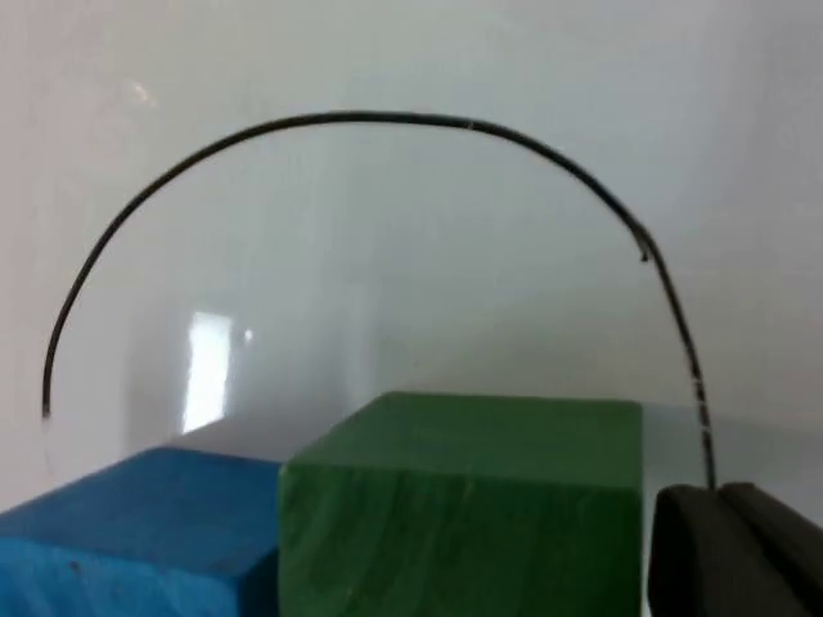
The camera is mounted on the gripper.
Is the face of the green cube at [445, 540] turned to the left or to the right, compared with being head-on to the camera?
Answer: To the left
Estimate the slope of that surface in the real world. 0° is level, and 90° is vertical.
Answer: 5°
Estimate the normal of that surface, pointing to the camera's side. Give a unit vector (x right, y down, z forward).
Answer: (-0.30, -0.03, -0.95)
